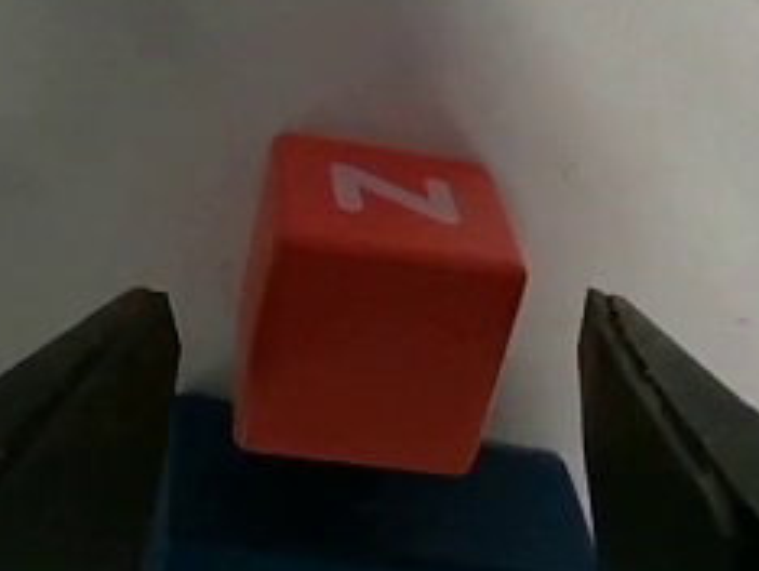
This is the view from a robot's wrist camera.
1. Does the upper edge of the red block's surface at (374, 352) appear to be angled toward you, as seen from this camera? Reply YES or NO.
YES
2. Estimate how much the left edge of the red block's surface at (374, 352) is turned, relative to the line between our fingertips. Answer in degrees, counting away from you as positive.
-7
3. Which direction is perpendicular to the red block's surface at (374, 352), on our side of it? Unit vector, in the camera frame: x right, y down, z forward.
x=0.08, y=0.50, z=-0.86
